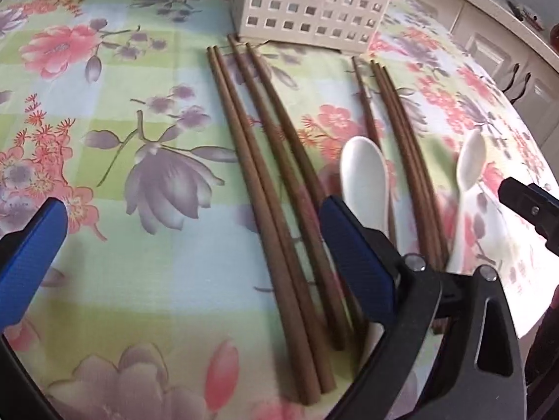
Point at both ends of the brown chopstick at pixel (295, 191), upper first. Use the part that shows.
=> (229, 36) and (346, 348)
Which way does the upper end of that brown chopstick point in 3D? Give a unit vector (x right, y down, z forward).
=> [-0.31, -0.88, 0.36]
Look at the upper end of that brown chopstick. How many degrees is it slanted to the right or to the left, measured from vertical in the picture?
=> left by 21°
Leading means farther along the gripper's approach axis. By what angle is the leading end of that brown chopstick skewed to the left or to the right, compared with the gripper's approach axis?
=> left by 10°
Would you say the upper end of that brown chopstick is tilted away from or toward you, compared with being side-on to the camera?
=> away
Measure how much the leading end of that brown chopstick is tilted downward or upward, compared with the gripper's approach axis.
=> up by 31°
